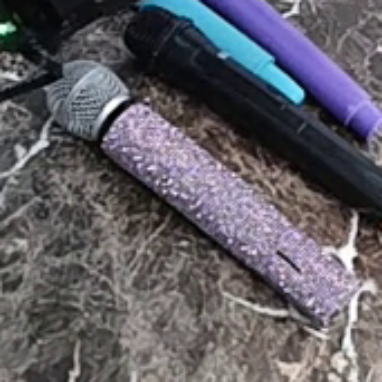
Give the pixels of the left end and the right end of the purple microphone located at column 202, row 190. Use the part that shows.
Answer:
column 55, row 78 and column 345, row 306
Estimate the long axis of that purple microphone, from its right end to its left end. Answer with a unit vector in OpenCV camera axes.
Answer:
x=-0.77, y=-0.61, z=0.21
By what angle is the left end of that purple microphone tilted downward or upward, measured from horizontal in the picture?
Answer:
Up by 38 degrees.
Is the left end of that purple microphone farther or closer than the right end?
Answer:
Farther.
